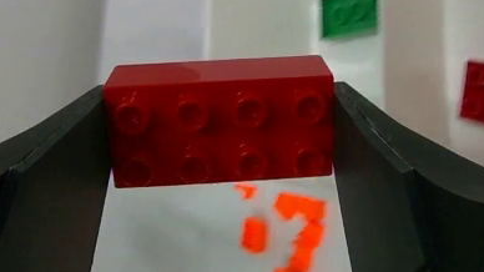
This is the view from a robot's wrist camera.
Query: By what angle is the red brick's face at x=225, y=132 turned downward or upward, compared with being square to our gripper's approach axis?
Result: Upward by 41 degrees.
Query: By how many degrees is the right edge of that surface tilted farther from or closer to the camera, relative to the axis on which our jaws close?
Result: Farther from the camera by 2 degrees.
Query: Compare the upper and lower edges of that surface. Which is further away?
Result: The lower edge.
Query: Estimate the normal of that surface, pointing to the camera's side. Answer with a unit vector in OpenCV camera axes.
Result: (0.04, 0.36, -0.93)
